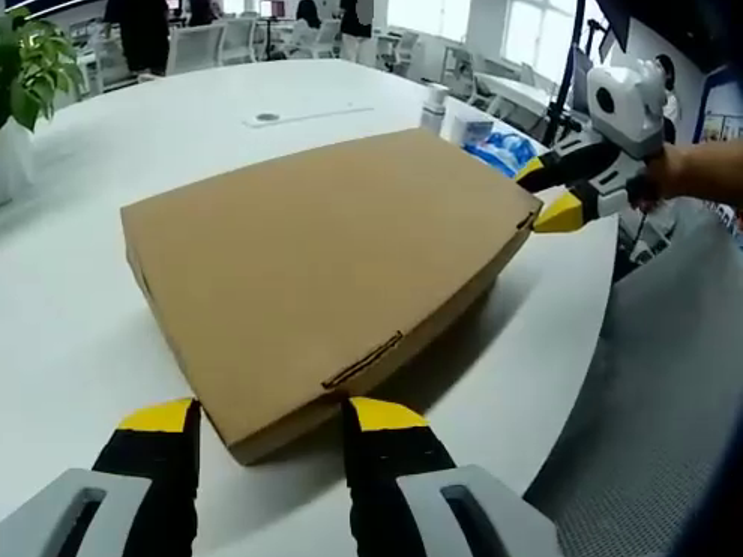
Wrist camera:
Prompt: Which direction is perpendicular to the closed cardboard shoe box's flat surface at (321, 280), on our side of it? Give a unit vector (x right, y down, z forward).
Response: x=0.22, y=-0.66, z=-0.72

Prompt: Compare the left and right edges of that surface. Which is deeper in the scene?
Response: The right edge.

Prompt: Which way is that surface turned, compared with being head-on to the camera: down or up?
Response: Up.

